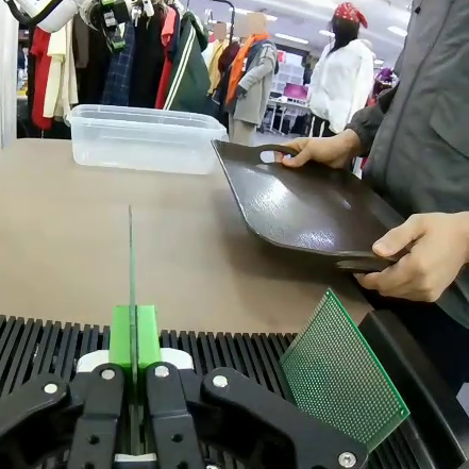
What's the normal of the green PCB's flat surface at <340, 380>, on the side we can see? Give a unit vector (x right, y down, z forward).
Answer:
(-0.88, -0.27, -0.38)
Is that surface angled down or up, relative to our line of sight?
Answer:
up
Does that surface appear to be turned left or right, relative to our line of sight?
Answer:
left
